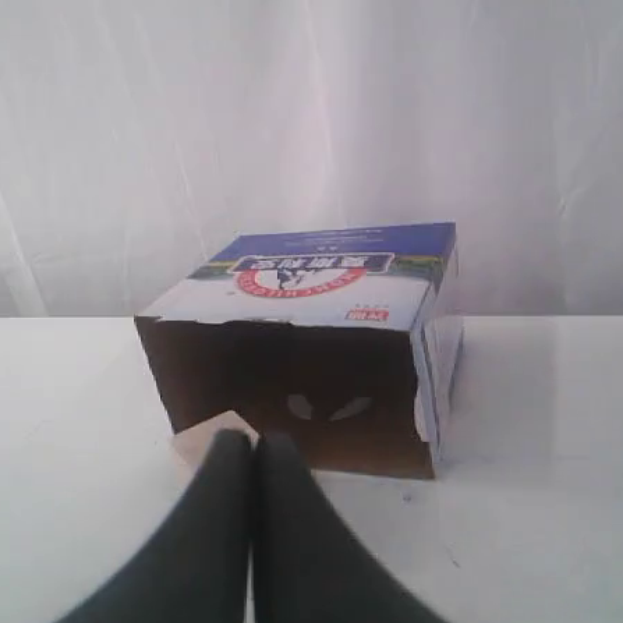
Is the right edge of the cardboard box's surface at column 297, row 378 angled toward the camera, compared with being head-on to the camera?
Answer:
yes
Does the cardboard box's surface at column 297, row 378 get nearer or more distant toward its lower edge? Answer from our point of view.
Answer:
more distant
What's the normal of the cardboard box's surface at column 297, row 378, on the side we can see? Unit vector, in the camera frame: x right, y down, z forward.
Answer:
(-0.32, 0.44, -0.84)
